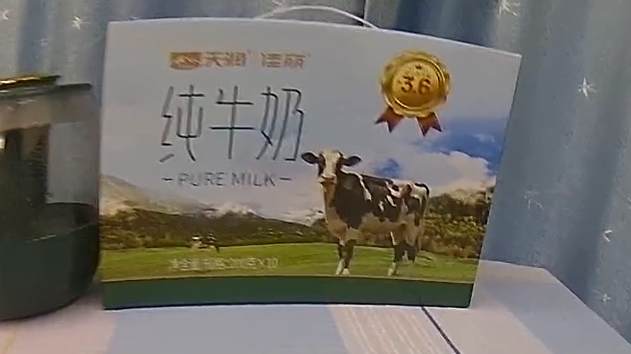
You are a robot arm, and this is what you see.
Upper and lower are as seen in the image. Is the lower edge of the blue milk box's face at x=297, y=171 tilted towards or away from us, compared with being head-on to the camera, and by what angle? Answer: 8 degrees away
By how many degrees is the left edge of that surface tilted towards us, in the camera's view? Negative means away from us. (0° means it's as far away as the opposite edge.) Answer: 7
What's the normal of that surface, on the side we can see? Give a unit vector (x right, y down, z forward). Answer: x=0.14, y=0.15, z=-0.98
